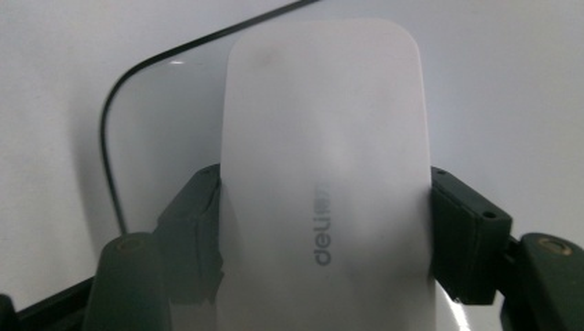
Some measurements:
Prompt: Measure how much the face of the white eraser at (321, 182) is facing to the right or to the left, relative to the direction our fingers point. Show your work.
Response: Normal (right, down, forward): [-0.05, -0.18, -0.98]
Fingers: [-0.01, -0.31, 0.95]
Result: To the left by 4 deg

